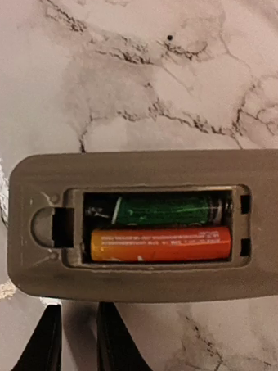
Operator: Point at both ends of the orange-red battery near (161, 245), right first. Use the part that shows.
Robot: (231, 240) and (91, 247)
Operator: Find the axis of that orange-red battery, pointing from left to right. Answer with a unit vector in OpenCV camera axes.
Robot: [1.00, -0.04, 0.03]
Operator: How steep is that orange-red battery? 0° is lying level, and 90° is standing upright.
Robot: 1°
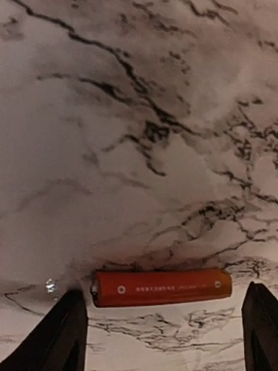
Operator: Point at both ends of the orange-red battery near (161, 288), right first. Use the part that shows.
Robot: (231, 283) and (91, 289)
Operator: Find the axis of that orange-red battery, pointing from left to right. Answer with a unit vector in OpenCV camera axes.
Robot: [0.92, 0.10, 0.38]
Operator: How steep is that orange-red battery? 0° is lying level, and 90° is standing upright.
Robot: 0°
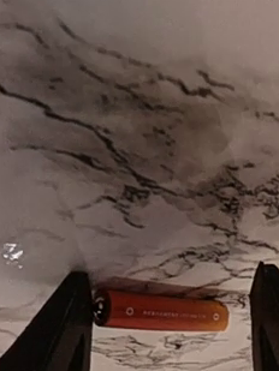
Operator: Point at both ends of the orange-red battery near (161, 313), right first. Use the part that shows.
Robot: (228, 315) and (94, 307)
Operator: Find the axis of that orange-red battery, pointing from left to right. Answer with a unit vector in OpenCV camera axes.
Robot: [0.82, 0.24, 0.52]
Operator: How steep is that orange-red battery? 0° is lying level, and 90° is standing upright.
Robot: 0°
